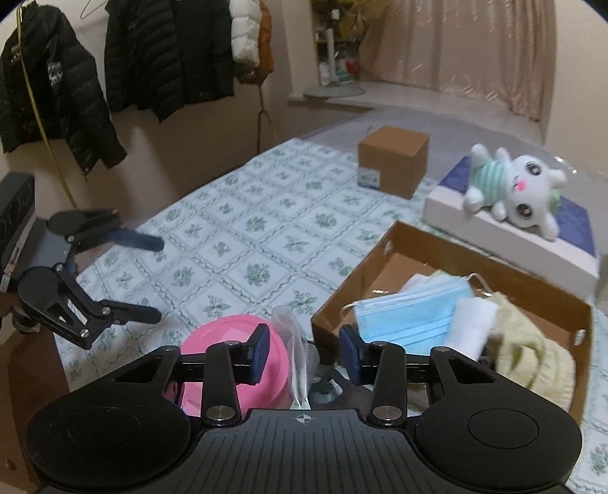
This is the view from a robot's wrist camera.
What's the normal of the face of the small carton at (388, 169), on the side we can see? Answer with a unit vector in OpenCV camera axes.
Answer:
[-0.55, 0.56, -0.62]
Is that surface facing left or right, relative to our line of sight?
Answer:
Left.
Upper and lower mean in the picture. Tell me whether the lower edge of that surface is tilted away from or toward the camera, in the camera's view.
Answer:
Away.
